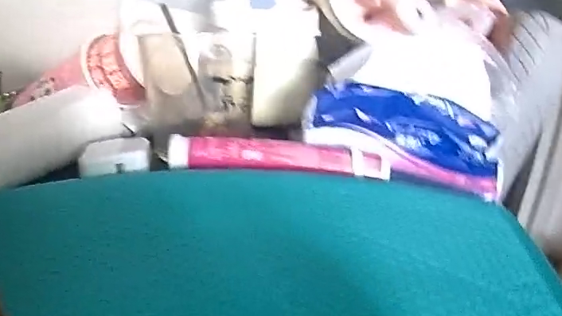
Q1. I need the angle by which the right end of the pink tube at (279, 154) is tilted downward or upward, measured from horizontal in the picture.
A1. 4° down

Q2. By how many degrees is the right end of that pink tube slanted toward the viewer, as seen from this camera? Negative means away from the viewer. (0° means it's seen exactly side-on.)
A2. 0

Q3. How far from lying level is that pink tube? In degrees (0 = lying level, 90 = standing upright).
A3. 1°

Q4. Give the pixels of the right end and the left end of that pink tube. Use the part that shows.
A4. (390, 168) and (167, 153)

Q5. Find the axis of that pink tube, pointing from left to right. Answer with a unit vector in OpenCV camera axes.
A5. x=1.00, y=0.05, z=0.01

